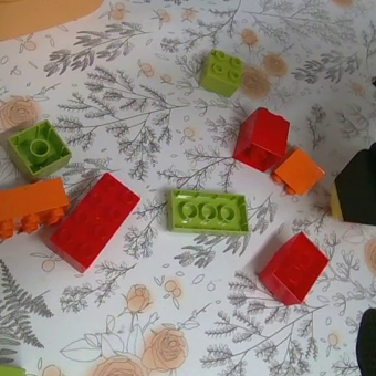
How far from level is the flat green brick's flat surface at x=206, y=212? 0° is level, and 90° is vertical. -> 2 degrees
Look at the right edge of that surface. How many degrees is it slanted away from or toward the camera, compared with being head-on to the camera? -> 26 degrees away
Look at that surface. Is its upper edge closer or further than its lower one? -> Further
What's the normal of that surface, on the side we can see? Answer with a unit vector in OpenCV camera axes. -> (0.38, -0.33, -0.86)
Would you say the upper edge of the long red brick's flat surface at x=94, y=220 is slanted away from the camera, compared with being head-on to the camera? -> Yes
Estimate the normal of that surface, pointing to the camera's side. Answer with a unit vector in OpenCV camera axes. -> (0.38, -0.35, -0.86)
